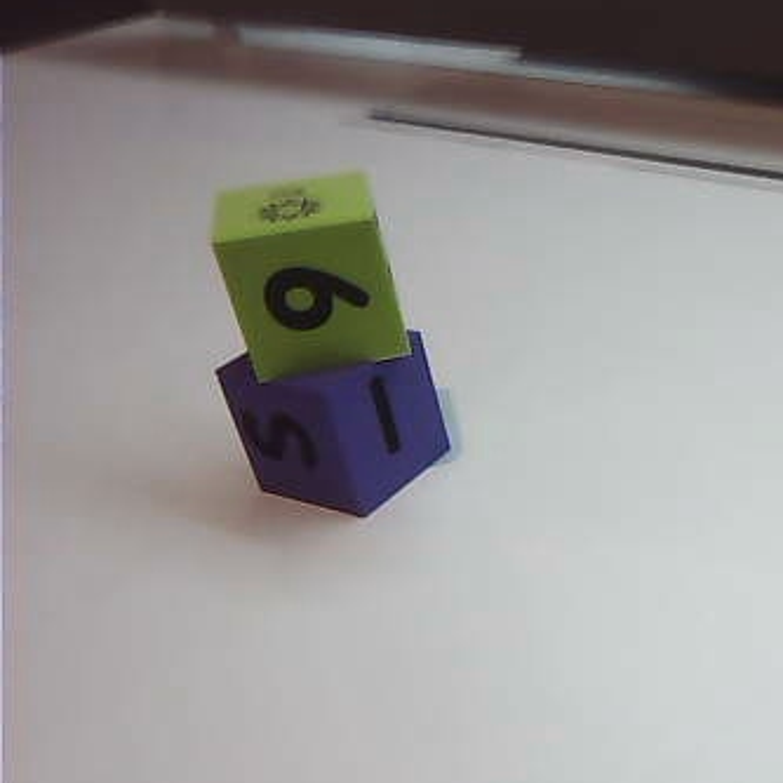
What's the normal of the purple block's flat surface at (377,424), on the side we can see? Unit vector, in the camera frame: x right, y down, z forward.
[0.71, 0.16, -0.68]
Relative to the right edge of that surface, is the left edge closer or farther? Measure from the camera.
closer
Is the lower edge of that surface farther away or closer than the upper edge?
farther away
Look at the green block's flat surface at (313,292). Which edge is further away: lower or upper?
lower
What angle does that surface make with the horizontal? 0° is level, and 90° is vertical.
88°
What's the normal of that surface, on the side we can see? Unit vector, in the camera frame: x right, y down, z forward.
[0.11, 0.47, -0.88]
